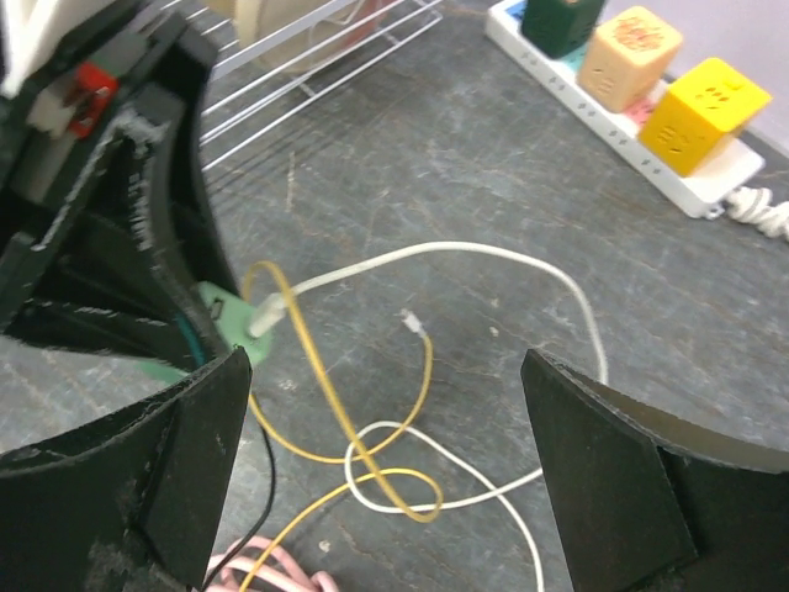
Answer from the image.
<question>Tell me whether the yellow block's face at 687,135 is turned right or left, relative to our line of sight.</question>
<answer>Left.</answer>
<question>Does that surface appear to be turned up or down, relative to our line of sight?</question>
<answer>Down.</answer>
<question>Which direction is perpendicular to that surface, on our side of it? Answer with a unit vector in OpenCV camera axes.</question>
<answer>[-0.78, 0.57, -0.24]</answer>
